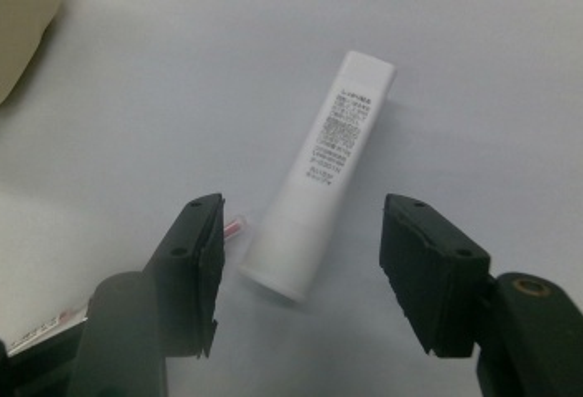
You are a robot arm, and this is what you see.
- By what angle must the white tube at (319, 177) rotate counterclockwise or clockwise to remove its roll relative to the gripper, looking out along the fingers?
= Turn it 28 degrees CCW.
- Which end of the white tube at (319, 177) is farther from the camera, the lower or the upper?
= Upper.
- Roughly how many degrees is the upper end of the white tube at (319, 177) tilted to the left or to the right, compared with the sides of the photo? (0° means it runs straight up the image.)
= 25 degrees right.
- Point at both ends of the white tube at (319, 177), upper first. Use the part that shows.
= (374, 57) and (268, 289)
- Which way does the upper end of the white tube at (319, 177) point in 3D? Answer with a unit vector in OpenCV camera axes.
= [0.41, -0.88, 0.23]
